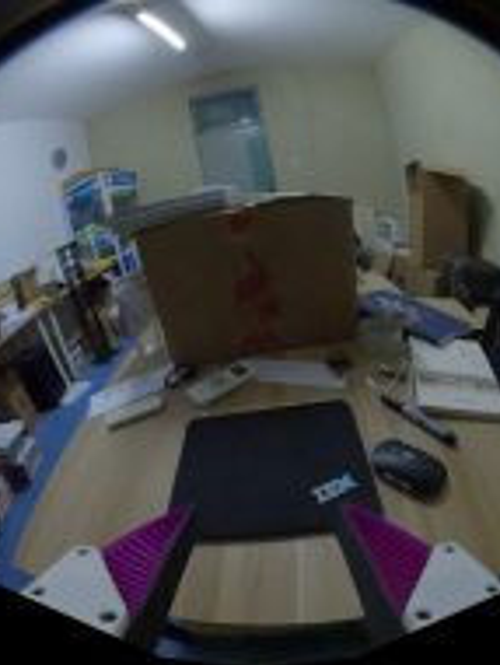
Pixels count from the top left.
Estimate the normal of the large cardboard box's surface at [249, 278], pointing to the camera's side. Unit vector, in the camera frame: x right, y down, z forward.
(0.06, 0.41, -0.91)
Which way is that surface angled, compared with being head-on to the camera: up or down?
Down.
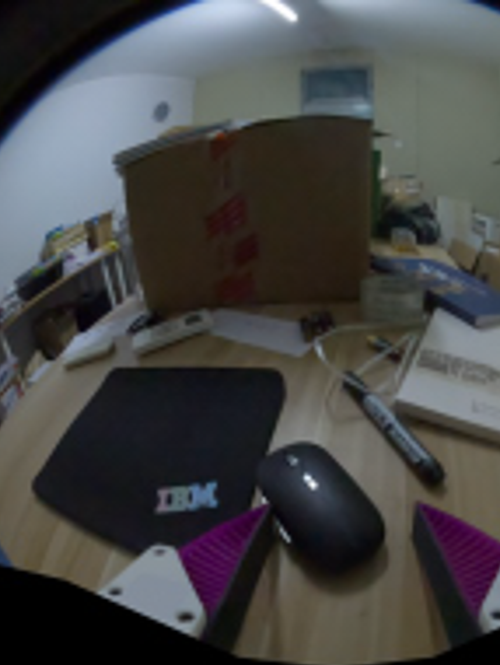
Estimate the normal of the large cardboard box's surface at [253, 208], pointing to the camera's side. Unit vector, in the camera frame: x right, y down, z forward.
(-0.24, 0.47, -0.85)
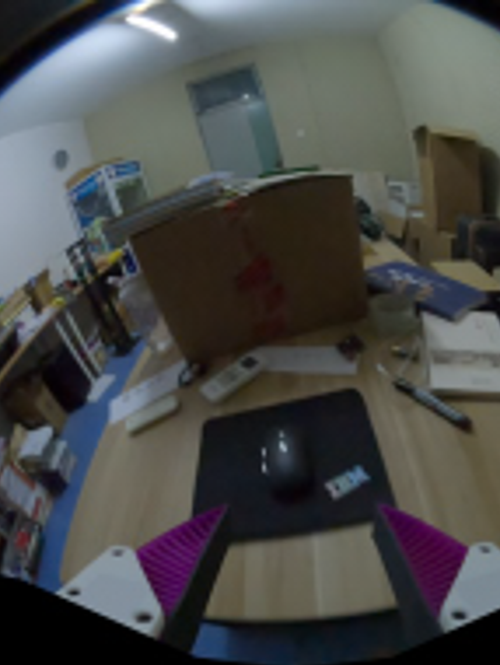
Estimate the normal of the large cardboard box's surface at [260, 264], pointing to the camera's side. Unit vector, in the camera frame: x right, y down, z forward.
(0.05, 0.49, -0.87)
